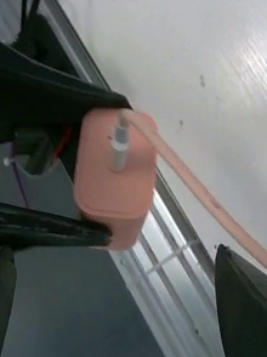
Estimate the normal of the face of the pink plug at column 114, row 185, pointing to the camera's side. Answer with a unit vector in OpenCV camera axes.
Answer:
x=-0.01, y=-0.34, z=-0.94
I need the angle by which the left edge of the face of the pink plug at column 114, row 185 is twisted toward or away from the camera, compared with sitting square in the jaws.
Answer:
0°
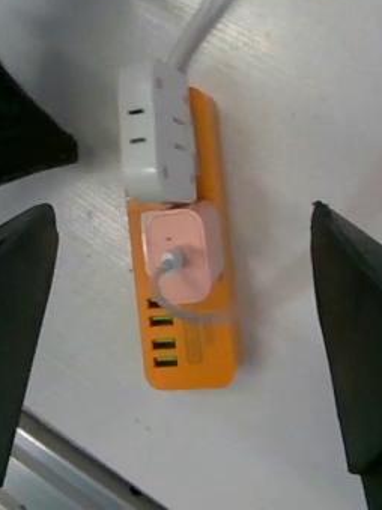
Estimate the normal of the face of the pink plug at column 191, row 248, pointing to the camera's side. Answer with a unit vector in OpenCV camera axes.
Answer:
x=-0.18, y=0.15, z=-0.97
